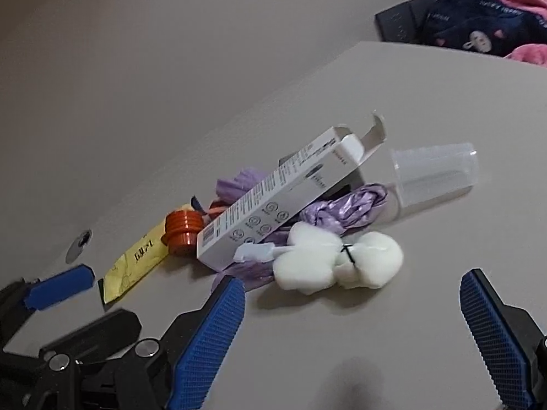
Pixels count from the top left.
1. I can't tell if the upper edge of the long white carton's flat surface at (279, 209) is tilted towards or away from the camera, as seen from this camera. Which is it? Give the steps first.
Normal (right, down, forward): x=0.13, y=0.61, z=-0.78
Result: towards the camera
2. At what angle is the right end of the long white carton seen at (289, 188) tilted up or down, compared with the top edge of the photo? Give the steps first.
Ends: right (382, 119); left (198, 259)
Result: 37° up
